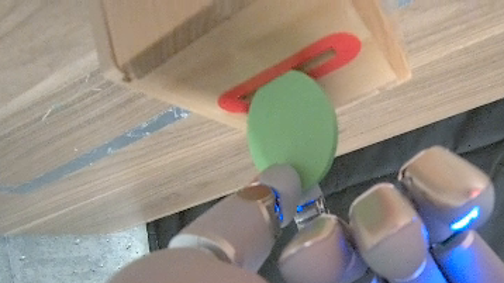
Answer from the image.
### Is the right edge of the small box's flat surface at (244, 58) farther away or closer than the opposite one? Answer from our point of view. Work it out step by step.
Normal (right, down, forward): (0.17, 0.92, -0.35)
Result: farther away

